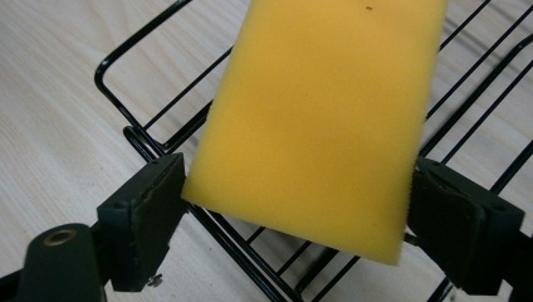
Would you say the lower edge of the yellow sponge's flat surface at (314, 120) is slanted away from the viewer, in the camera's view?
nope
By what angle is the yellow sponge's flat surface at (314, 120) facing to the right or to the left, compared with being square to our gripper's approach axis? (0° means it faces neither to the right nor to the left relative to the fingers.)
left by 1 degree
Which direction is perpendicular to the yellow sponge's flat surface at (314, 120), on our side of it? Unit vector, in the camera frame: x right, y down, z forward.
[-0.01, -0.10, -1.00]
